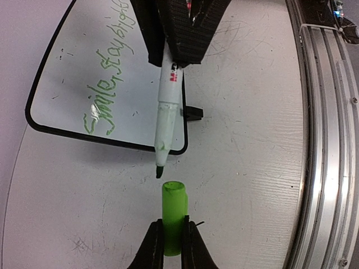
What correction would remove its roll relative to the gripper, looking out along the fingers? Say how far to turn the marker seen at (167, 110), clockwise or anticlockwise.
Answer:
Turn it anticlockwise by 7 deg.
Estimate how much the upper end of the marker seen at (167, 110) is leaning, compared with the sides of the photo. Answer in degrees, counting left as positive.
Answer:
-6
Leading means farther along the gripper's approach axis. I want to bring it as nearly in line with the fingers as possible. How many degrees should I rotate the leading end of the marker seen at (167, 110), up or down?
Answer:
Turn it down by 75 deg.
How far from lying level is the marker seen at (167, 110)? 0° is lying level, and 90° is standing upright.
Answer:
27 deg.
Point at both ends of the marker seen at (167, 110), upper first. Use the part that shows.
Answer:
(174, 43) and (160, 178)
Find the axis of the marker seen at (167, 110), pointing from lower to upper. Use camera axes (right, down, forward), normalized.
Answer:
(0.12, -0.97, -0.19)
